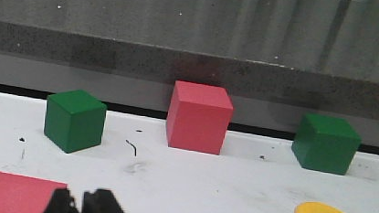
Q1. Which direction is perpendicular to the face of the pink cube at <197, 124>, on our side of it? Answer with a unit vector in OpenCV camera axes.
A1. [0.06, 0.44, -0.90]

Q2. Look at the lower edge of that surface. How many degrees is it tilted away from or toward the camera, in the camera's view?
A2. away from the camera by 28 deg

